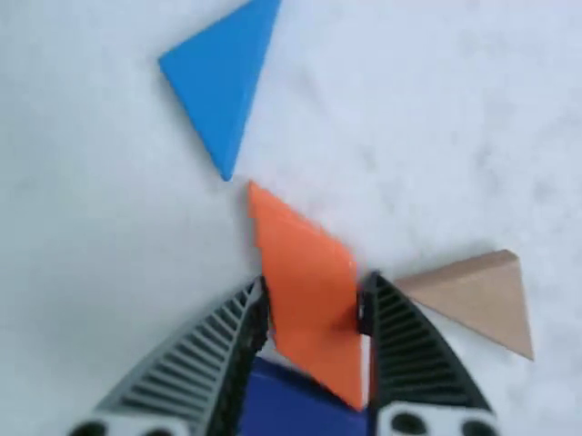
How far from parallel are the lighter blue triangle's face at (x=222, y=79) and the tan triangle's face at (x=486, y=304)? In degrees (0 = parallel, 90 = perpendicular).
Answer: 1°
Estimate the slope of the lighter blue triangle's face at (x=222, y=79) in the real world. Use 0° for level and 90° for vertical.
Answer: 1°
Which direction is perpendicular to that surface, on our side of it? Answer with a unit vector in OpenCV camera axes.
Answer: x=0.02, y=0.26, z=-0.97
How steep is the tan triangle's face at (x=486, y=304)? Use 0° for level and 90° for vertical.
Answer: 2°
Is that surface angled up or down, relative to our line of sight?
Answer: down
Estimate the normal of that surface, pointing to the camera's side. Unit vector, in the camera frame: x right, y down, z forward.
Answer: x=0.04, y=0.26, z=-0.96
